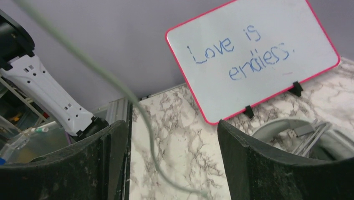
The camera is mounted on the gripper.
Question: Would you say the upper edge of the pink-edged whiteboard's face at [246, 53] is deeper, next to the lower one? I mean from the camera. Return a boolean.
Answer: True

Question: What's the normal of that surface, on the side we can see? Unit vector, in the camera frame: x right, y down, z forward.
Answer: (-0.02, -0.09, -1.00)

